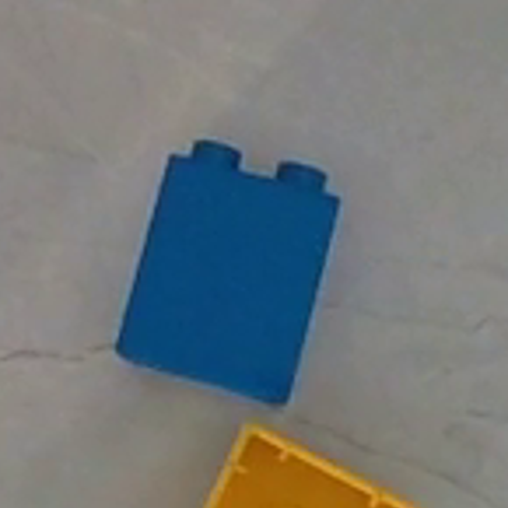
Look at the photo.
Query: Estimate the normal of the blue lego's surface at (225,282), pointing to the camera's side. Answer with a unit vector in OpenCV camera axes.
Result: (0.01, -0.13, -0.99)
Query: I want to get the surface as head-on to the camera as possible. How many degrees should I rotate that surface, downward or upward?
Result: turn it downward by 6°
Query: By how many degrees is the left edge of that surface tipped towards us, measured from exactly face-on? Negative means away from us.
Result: -1
